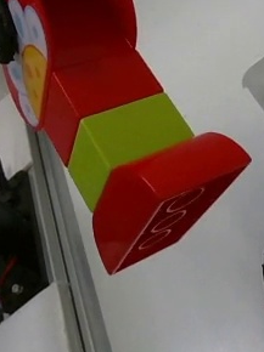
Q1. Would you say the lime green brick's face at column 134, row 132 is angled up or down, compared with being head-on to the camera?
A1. up

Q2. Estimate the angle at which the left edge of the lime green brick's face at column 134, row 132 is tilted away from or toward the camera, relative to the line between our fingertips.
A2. toward by 14 degrees

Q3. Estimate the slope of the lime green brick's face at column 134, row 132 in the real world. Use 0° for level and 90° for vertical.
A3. 51 degrees

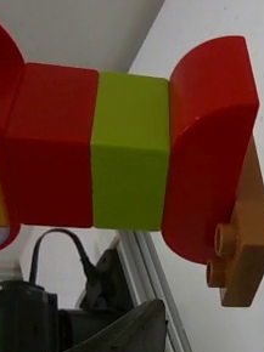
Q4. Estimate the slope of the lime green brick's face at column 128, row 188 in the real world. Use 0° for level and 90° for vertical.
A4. 76 degrees

